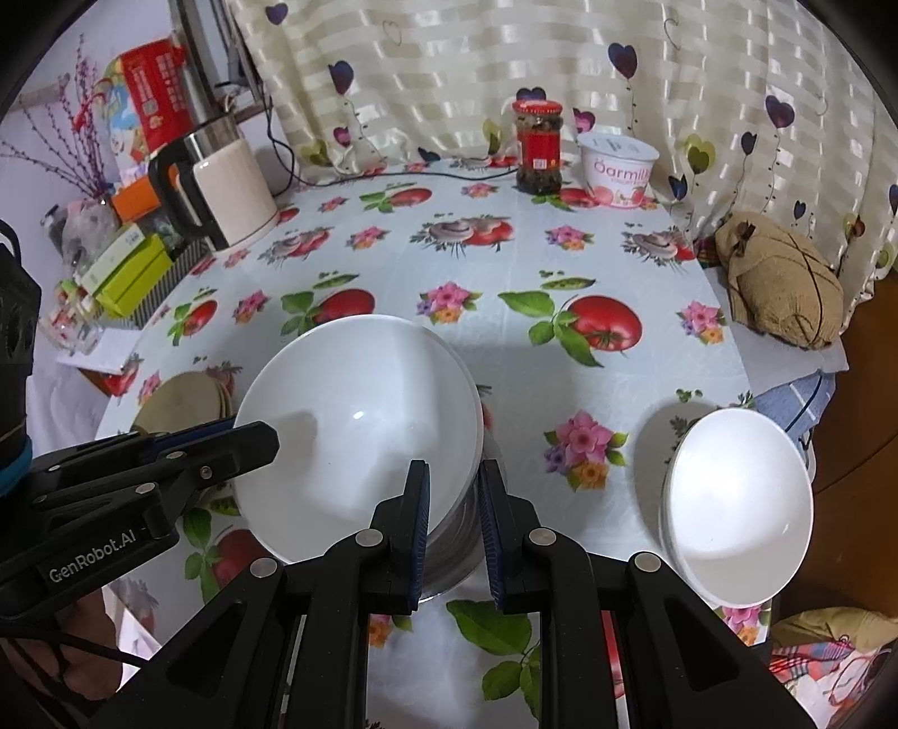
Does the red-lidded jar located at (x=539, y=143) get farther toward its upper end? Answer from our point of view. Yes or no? no
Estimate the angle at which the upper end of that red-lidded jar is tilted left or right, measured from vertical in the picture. 3 degrees left
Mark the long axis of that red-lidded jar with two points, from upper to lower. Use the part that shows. (x=536, y=93) and (x=541, y=194)
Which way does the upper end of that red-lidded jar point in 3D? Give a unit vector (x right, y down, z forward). x=-0.17, y=-0.59, z=-0.79
